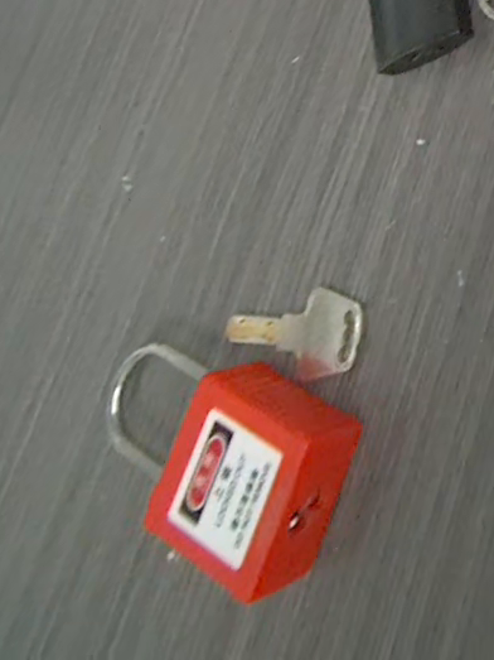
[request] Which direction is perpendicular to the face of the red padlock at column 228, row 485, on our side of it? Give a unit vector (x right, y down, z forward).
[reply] x=-0.76, y=0.03, z=-0.65
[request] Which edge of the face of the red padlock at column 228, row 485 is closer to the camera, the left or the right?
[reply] Right.
